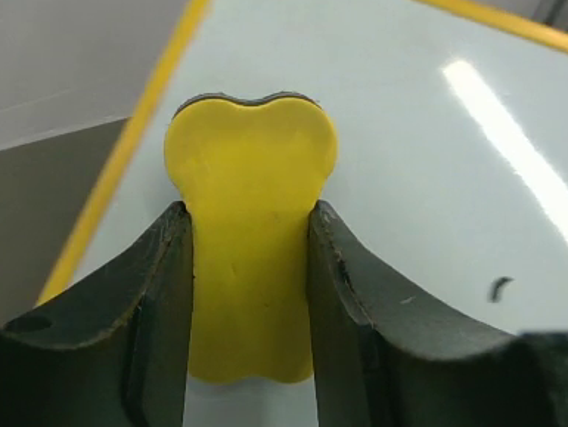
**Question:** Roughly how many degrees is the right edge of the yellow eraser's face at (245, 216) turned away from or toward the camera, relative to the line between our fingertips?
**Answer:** 0°.

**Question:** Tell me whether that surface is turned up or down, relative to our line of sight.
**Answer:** Down.

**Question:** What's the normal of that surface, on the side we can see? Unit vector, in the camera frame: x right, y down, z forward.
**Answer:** x=0.04, y=0.26, z=-0.96

